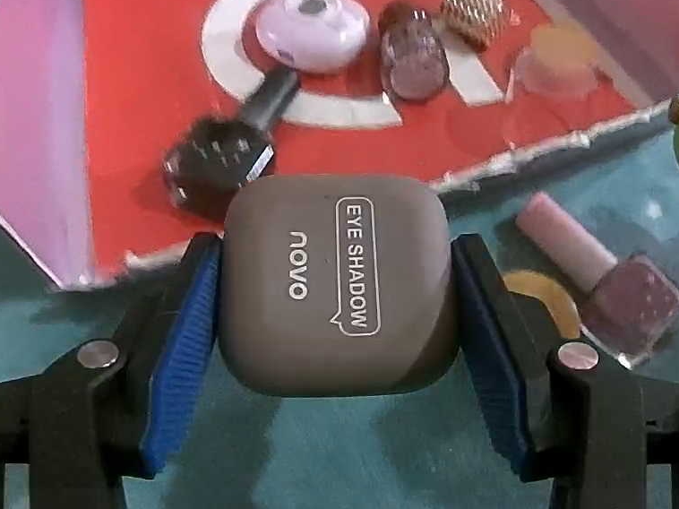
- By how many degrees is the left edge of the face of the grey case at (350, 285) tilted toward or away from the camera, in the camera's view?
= toward the camera by 4 degrees
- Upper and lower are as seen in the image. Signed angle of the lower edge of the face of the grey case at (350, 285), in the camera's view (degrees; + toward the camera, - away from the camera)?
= 18
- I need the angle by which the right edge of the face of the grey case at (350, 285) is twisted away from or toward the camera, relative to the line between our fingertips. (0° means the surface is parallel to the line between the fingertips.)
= away from the camera by 2 degrees
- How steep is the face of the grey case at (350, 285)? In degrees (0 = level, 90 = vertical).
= 8 degrees
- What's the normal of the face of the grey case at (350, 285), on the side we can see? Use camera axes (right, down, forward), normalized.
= [0.06, -0.36, -0.93]
